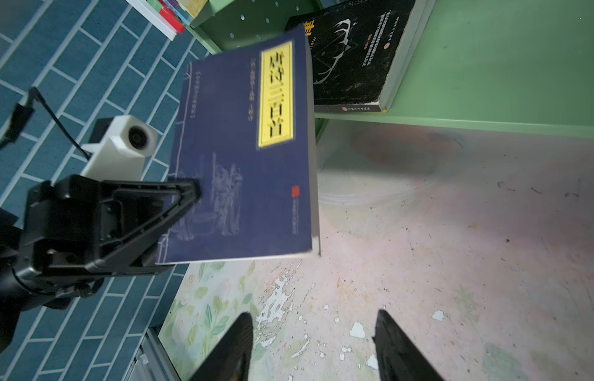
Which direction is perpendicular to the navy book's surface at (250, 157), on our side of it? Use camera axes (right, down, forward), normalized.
(-0.31, -0.34, -0.89)
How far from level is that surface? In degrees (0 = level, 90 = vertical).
20 degrees
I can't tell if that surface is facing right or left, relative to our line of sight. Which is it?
Left
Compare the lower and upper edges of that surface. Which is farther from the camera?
Upper
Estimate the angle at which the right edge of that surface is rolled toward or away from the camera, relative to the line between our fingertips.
16 degrees toward
